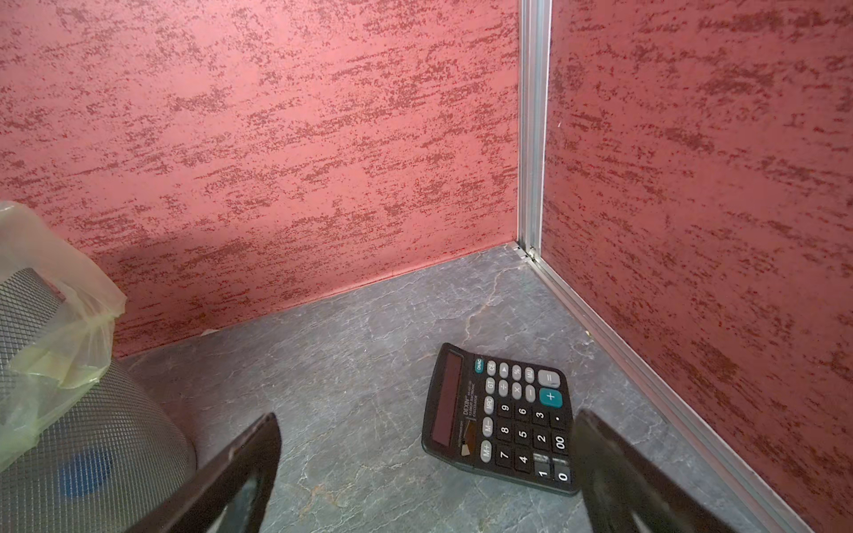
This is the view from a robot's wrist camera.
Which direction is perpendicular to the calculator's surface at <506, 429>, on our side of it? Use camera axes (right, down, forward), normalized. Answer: x=-0.03, y=-0.78, z=-0.63
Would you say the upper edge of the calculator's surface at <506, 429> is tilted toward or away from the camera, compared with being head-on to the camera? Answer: away
